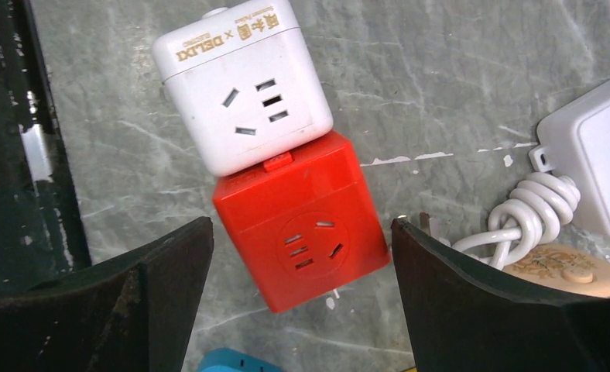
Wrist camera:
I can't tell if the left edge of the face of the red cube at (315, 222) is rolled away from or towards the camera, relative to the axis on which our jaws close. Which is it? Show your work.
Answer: Normal (right, down, forward): x=0.11, y=0.25, z=-0.96
Line between the fingertips: x=1.00, y=0.00, z=-0.03
Result: towards
